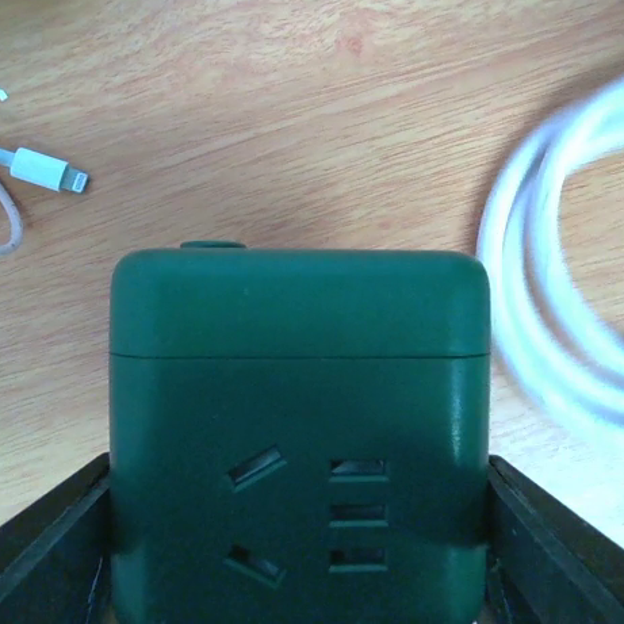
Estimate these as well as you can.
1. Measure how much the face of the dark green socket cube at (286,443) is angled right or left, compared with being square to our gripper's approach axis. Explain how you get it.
Normal (right, down, forward): x=0.06, y=0.02, z=-1.00
Fingers: x=-0.01, y=-0.46, z=0.89
Result: Right by 3 degrees
